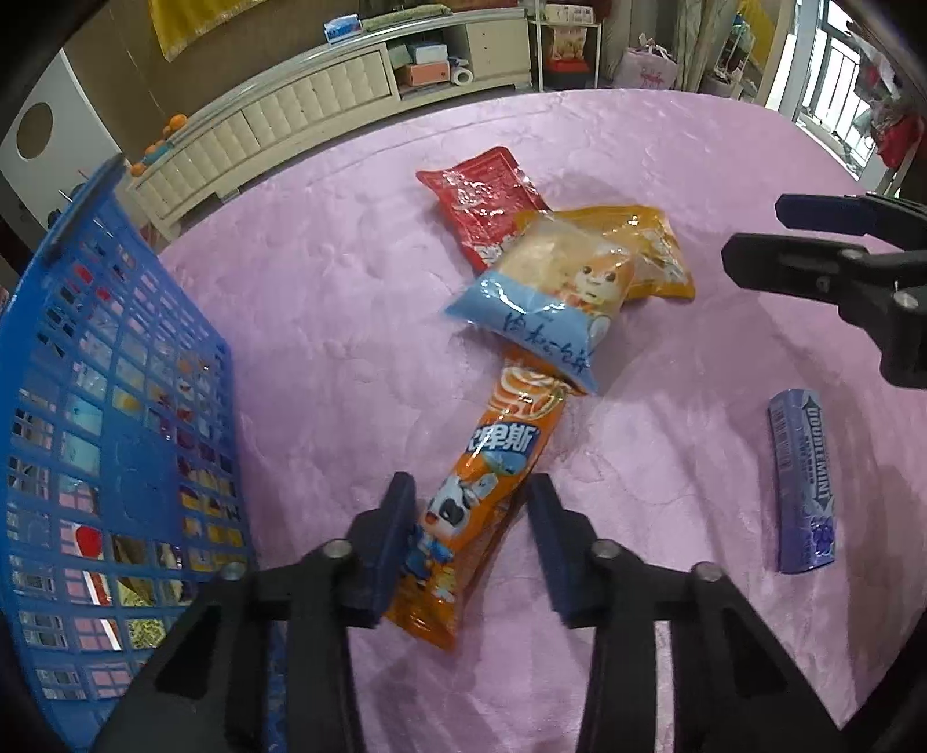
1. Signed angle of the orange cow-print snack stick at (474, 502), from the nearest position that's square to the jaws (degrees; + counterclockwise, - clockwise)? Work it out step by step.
Ends: upper (540, 369); lower (403, 630)
Axis, lower to upper (right, down, forward): (0.46, -0.87, 0.20)
Fingers: (0.01, -0.23, 0.97)
Result: -30
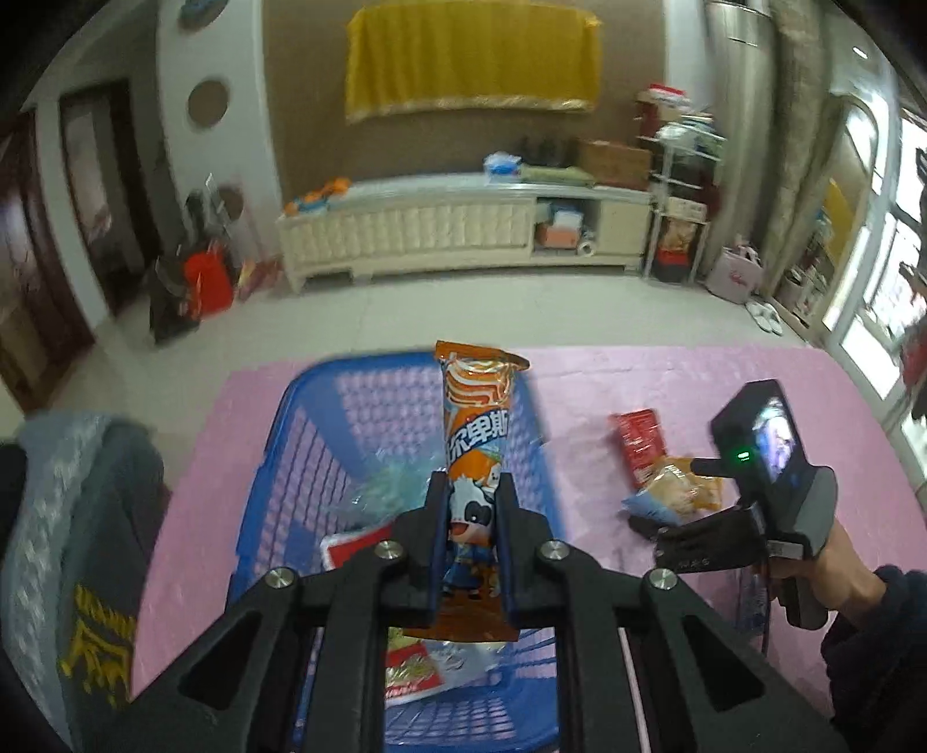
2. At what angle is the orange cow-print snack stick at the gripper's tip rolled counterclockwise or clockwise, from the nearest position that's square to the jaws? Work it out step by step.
Ends: upper (479, 342); lower (468, 642)
Axis, lower to upper (right, down, forward): (0.04, -0.93, 0.37)
Fingers: (0.01, -0.23, 0.97)
Result: 3° clockwise.
